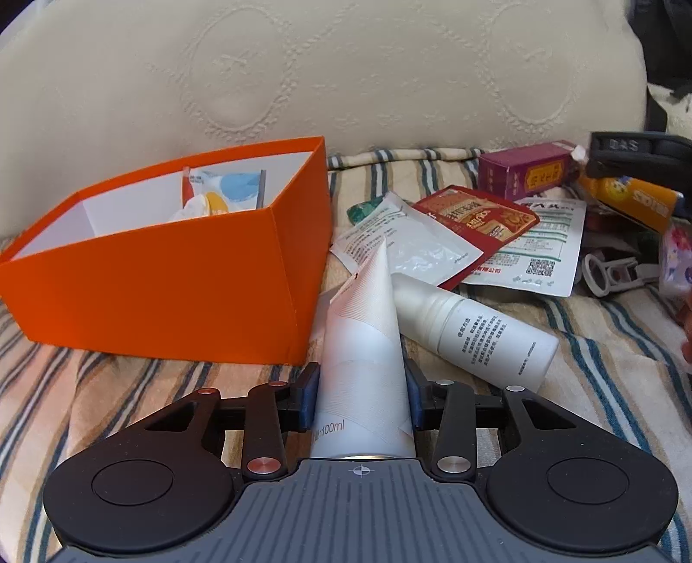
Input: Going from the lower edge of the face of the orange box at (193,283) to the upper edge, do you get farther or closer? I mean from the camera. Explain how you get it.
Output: Normal (right, down, forward): [-0.05, 0.61, -0.79]
Result: Closer.
